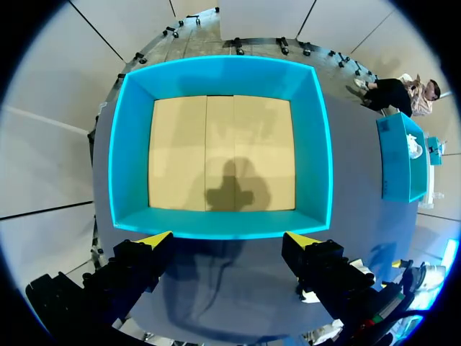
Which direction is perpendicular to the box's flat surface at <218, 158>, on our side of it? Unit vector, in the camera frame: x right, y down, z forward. (0.01, -0.02, -1.00)
